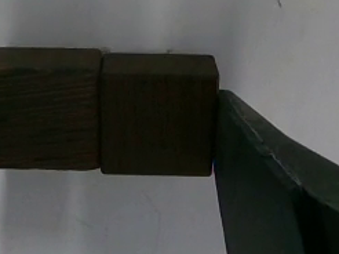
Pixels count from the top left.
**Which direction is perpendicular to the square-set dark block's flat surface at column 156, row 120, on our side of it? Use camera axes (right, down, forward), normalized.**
x=0.08, y=0.46, z=-0.89

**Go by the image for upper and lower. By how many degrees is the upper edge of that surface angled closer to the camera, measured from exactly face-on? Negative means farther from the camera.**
27

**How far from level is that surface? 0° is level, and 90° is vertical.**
5 degrees

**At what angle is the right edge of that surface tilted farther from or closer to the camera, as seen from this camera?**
Farther by 4 degrees

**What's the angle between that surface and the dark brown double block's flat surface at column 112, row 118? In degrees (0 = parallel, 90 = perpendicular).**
1 degree

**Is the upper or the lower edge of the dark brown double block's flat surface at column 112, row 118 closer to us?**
Upper

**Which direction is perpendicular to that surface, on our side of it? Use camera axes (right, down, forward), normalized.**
x=0.08, y=0.47, z=-0.88

